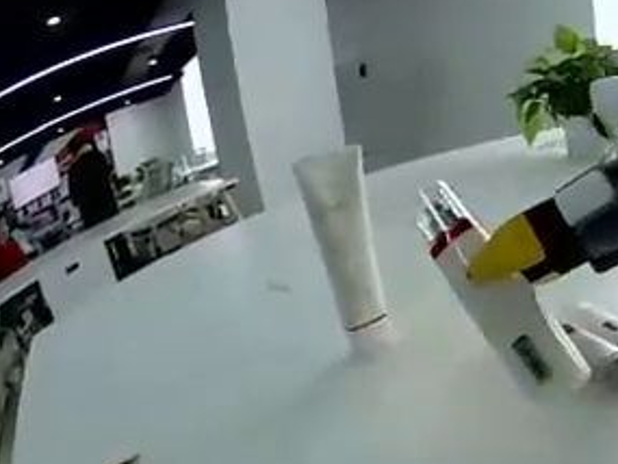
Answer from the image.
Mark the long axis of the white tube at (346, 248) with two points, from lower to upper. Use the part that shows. (373, 345) and (323, 152)
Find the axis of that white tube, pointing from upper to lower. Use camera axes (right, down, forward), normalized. (0.28, 0.94, 0.22)
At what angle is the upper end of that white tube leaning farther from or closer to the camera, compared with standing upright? 1 degree farther from the camera
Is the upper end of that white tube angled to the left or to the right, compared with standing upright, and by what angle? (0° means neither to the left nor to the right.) 1 degree to the left
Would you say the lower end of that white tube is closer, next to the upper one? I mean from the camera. no
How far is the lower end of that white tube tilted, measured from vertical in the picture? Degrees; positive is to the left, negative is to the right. -14
